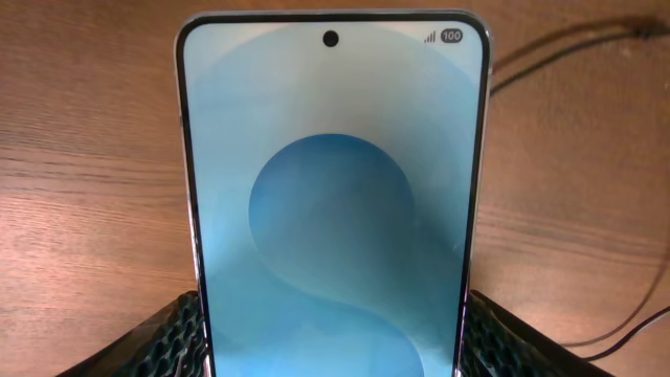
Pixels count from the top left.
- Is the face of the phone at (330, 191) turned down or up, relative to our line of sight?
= down
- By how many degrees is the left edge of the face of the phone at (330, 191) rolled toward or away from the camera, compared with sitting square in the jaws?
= 1° toward the camera
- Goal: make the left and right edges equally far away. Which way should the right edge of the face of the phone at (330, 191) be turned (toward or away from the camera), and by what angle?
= 0°
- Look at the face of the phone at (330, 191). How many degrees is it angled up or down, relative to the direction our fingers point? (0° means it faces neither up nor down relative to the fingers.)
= 12° up
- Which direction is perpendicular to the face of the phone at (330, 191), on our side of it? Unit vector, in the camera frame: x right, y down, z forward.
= (0.01, 0.24, -0.97)
